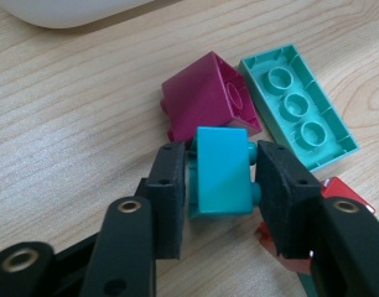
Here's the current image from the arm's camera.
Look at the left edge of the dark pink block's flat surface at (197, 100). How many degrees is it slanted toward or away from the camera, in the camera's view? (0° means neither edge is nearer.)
away by 34°
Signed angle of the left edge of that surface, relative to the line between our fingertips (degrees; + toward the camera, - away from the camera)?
-34
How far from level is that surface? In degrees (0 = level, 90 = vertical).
44°
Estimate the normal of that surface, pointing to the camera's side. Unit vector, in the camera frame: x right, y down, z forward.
[-0.58, -0.07, -0.81]
